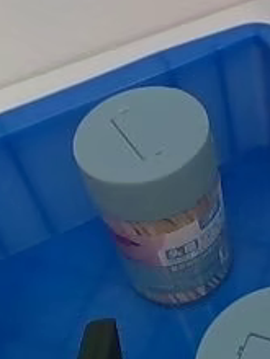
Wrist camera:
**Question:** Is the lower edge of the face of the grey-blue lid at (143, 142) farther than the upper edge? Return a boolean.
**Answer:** false

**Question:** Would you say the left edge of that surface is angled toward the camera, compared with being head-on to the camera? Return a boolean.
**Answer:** false

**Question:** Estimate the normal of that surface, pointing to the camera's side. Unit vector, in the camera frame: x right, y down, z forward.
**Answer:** x=-0.21, y=-0.63, z=-0.75

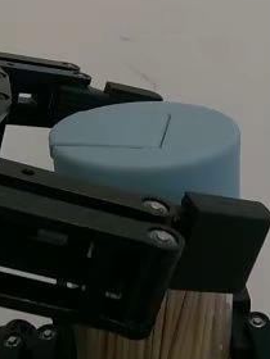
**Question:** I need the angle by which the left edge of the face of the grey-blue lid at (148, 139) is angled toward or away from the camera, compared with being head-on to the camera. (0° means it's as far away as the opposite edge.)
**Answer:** 2 deg away

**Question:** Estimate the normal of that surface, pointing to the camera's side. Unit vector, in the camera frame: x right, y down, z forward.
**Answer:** x=-0.02, y=-0.87, z=-0.49

